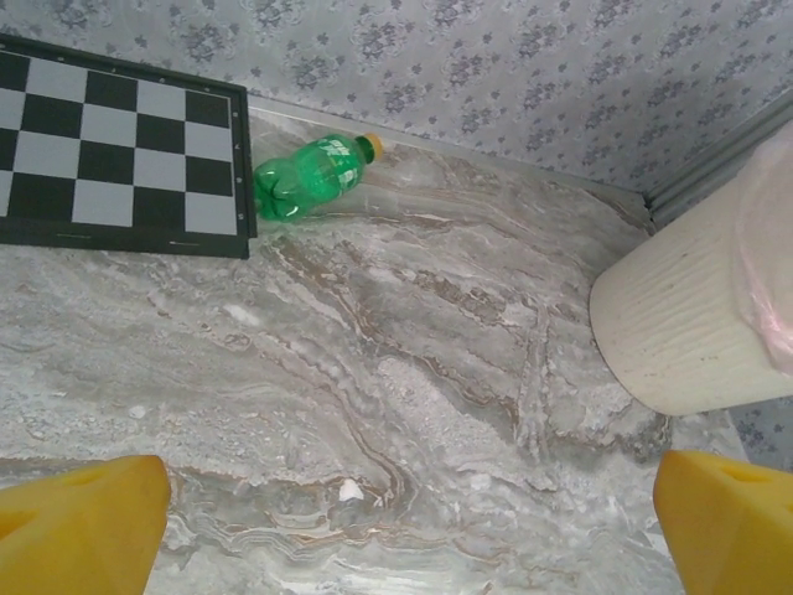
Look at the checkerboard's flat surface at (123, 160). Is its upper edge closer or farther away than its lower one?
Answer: Farther away.
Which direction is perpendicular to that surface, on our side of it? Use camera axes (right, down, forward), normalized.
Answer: [0.43, -0.42, -0.80]
